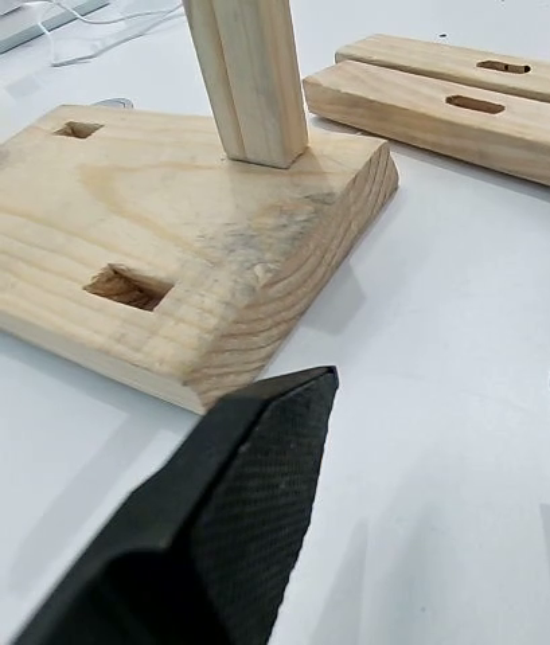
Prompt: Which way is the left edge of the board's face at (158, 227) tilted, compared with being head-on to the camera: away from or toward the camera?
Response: Away

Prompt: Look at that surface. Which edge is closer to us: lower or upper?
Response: Lower

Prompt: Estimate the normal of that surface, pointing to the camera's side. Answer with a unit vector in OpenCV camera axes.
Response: [-0.41, -0.61, -0.68]

